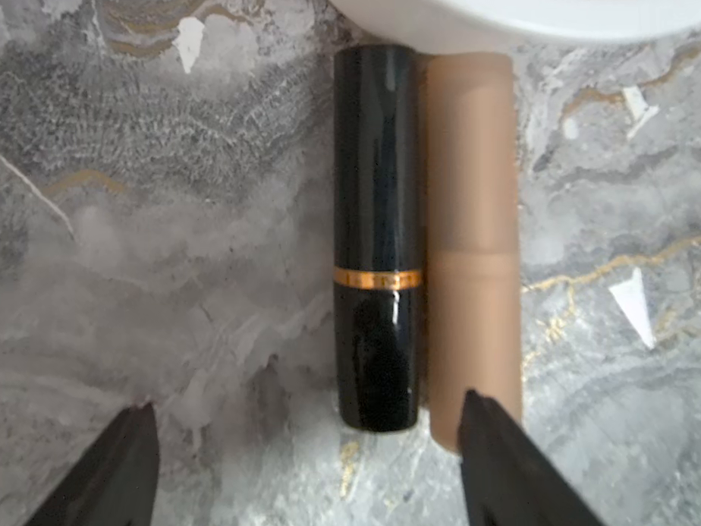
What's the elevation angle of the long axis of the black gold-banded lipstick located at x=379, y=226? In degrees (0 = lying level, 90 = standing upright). 0°
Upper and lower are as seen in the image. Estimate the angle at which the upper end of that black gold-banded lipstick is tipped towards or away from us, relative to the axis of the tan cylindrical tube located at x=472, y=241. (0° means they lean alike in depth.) away by 1°
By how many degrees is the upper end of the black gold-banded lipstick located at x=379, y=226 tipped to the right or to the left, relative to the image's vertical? left by 1°
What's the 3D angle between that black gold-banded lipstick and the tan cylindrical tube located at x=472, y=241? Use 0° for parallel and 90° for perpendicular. 1°
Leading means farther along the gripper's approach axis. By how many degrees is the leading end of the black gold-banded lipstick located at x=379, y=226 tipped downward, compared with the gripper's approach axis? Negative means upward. -59
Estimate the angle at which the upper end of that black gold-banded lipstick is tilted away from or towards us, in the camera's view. towards by 6°
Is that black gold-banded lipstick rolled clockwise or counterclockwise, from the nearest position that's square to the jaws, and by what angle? 0°
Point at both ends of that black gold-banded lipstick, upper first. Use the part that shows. x=376, y=44 and x=381, y=432
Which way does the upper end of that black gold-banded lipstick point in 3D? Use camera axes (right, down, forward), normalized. x=0.00, y=-0.99, z=-0.16
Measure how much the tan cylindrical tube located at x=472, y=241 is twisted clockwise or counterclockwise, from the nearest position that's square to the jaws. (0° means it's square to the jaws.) 0°
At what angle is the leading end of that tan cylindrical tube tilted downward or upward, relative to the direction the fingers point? up by 60°
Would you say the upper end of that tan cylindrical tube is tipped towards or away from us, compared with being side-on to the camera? towards
